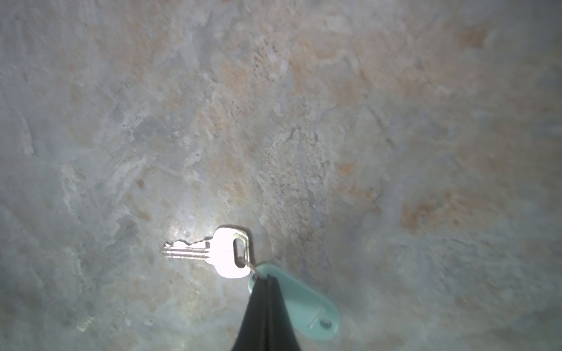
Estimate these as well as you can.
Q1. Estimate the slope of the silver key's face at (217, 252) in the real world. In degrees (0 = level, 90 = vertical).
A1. 3 deg

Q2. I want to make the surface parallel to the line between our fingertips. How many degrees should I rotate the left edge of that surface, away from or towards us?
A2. turn it 14 deg towards us

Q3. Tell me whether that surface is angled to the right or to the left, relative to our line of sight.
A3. left

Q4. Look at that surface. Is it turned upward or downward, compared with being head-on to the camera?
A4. down

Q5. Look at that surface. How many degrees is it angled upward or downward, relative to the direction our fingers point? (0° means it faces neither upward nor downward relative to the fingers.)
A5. 16 deg up

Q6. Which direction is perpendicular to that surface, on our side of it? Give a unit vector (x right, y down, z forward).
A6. (-0.19, 0.17, -0.97)

